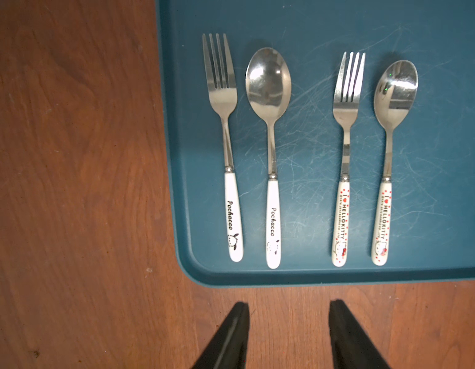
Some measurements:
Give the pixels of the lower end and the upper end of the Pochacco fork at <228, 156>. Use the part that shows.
<237, 261> and <218, 33>
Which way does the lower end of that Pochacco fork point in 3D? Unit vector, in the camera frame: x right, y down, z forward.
[0.08, 0.99, 0.11]
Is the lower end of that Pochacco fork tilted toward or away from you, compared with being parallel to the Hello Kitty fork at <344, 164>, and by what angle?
2 degrees toward me
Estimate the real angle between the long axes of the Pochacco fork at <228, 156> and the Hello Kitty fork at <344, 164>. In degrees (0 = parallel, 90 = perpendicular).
3 degrees
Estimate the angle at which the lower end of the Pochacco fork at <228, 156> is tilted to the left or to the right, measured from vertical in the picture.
5 degrees to the right
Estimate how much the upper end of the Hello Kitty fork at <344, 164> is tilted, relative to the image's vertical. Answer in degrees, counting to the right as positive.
3
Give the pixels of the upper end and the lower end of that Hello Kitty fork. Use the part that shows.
<350, 51> and <339, 267>
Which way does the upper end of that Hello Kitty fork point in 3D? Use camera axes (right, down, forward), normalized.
[-0.03, -0.99, -0.15]
